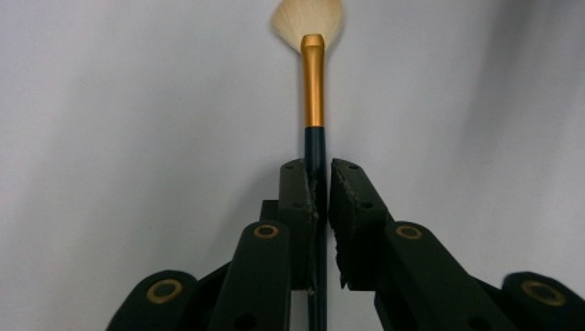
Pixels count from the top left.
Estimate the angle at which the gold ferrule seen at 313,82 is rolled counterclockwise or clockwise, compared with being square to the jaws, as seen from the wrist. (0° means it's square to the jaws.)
1° CCW
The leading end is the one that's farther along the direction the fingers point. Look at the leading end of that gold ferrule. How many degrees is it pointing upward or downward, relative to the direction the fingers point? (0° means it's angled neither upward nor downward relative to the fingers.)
69° up
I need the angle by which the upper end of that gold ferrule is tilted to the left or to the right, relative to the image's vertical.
1° left
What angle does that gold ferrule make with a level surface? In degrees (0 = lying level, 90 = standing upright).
3°
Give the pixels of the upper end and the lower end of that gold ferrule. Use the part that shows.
312,34 and 314,126
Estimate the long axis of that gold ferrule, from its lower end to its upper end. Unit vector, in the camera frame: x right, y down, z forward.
x=-0.02, y=-1.00, z=0.05
